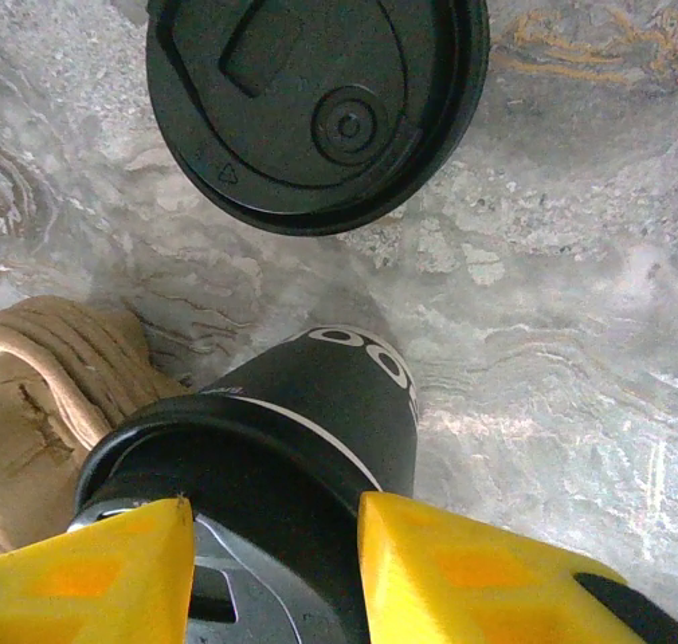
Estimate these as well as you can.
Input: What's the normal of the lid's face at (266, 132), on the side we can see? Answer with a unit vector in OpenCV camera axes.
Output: (-0.21, 0.37, -0.90)
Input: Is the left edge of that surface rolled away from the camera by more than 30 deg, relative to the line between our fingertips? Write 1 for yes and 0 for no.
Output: 0
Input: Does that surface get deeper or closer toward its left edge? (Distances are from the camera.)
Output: deeper
